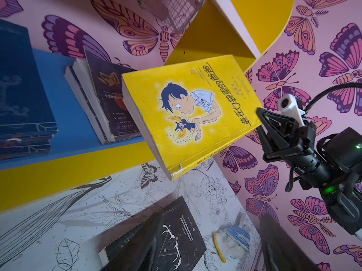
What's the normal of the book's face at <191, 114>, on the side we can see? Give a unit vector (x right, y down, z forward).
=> x=0.32, y=-0.35, z=-0.88
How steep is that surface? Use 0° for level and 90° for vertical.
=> 28 degrees
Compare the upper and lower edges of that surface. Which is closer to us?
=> Lower
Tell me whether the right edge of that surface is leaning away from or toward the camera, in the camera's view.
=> Away
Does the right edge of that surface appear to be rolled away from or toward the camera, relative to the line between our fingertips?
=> Away
